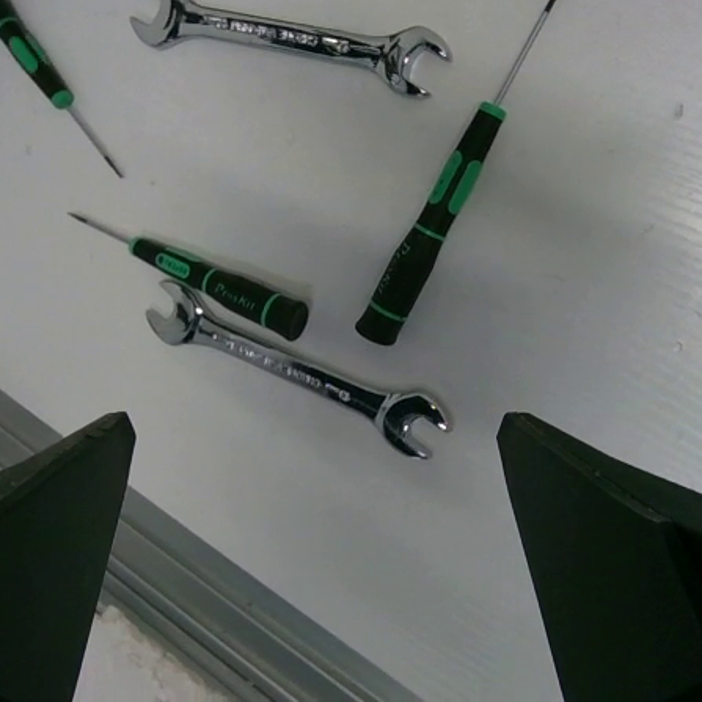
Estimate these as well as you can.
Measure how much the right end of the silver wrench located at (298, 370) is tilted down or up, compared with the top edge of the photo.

24° down.

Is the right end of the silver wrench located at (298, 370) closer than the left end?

Yes.

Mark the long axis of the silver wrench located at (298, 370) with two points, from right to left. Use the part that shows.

(445, 437) and (151, 303)

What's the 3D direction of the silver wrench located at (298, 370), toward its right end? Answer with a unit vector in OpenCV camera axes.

(0.88, 0.37, -0.30)

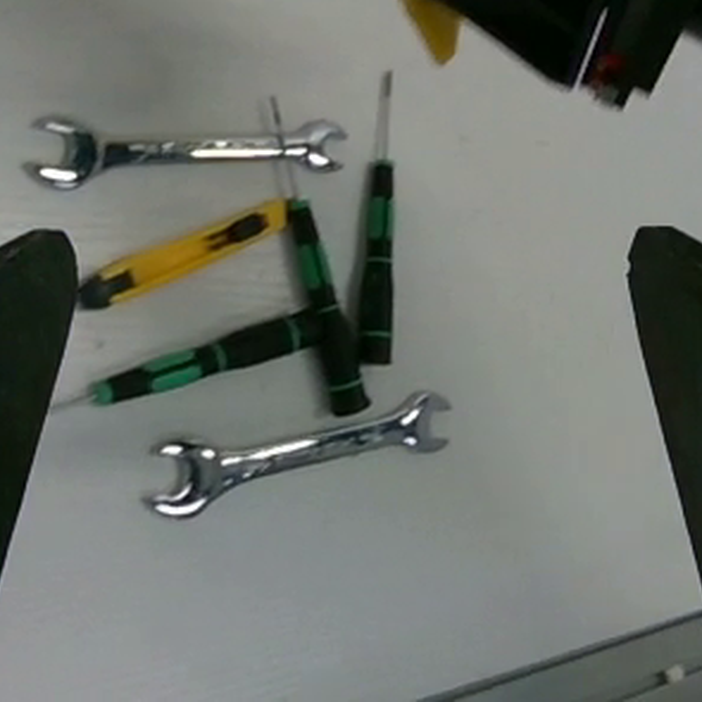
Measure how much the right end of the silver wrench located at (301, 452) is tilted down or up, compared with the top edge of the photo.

14° up.

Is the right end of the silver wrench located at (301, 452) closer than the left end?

No.

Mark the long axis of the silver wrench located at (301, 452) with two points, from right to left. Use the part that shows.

(451, 415) and (143, 489)

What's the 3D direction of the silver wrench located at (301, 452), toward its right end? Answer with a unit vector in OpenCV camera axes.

(0.81, -0.13, 0.57)

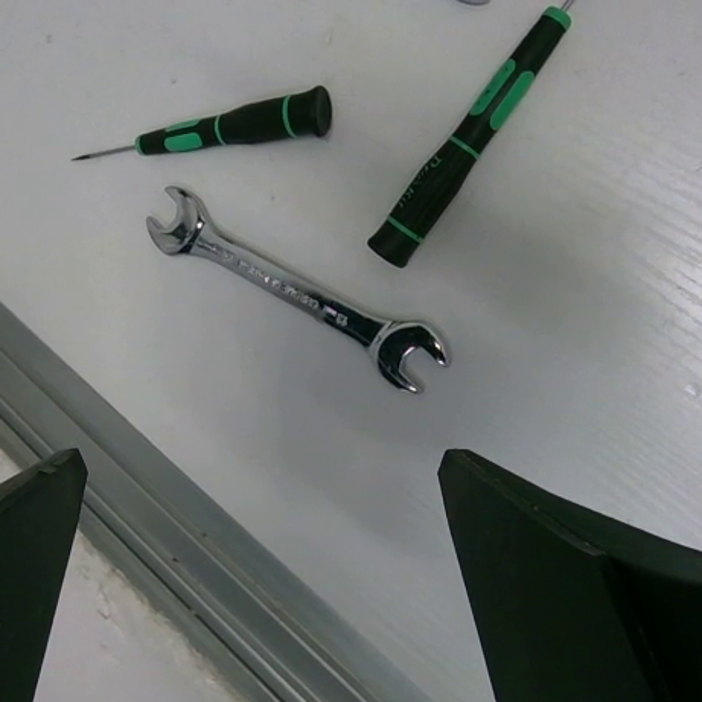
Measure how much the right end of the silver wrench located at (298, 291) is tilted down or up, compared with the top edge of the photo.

29° down.

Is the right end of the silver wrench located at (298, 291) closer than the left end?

Yes.

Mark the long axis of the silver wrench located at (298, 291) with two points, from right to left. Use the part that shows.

(442, 372) and (152, 210)

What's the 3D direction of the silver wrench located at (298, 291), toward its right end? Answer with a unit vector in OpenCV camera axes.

(0.83, 0.49, -0.27)

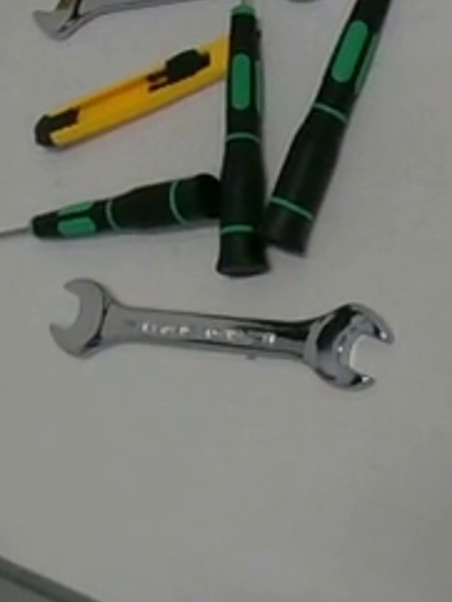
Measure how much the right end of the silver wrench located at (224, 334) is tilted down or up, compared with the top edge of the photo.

6° down.

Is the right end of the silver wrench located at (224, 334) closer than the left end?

Yes.

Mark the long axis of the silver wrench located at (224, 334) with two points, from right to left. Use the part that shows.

(392, 353) and (51, 315)

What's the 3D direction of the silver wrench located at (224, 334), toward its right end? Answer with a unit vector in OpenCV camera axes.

(0.79, 0.06, -0.62)

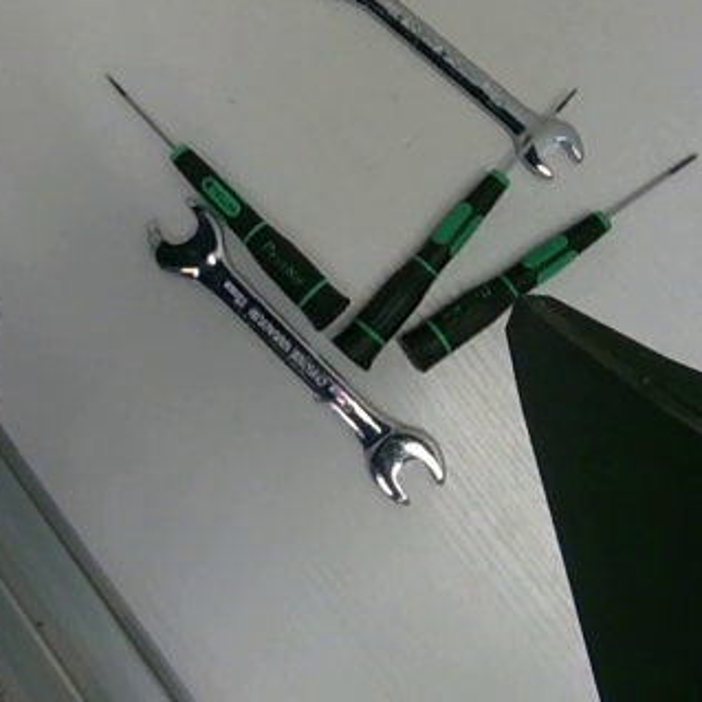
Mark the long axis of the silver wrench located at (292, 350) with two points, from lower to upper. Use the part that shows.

(434, 492) and (159, 216)

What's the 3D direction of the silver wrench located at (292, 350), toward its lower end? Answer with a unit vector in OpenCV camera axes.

(0.72, 0.70, 0.02)

